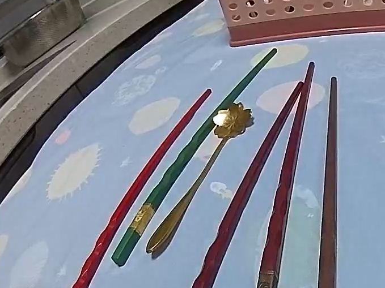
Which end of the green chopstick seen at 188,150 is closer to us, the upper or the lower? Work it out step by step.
Ends: lower 115,264; upper 276,48
Axis, upper to lower (right, down, forward): [-0.47, 0.63, -0.62]
Result: Lower

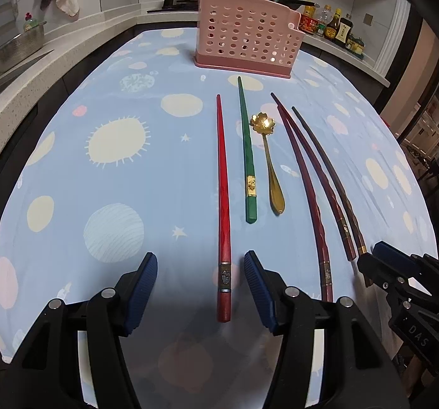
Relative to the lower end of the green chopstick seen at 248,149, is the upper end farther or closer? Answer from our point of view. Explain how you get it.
Ends: upper 238,76; lower 251,223
Axis, lower to upper (right, down, forward): [0.05, -0.87, 0.49]
Result: Farther

